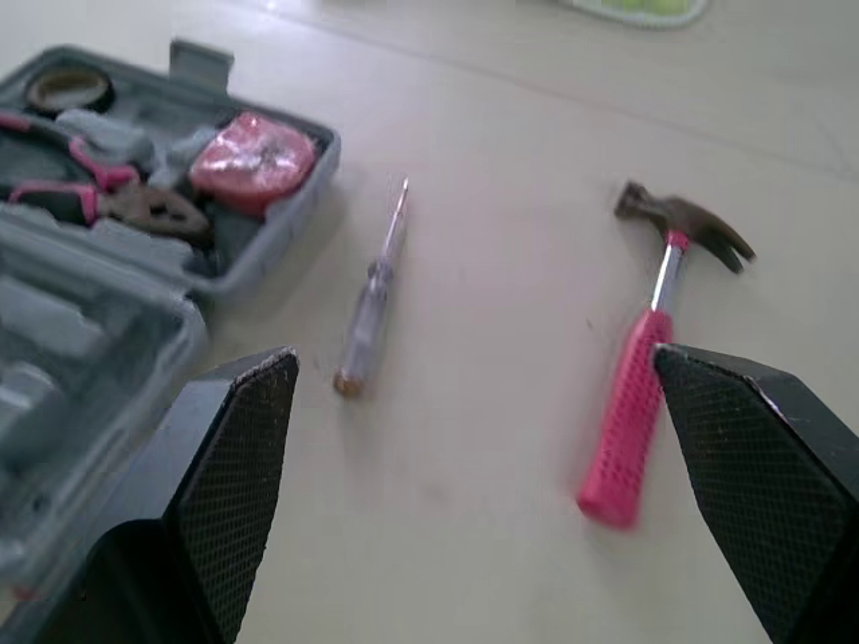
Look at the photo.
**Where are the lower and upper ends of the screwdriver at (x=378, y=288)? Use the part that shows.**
(x=346, y=397) and (x=410, y=178)

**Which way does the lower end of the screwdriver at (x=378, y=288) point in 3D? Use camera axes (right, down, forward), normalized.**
x=-0.18, y=0.84, z=-0.51

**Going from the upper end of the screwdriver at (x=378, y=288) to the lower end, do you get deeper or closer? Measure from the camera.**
closer

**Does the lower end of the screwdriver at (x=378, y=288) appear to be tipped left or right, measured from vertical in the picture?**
left

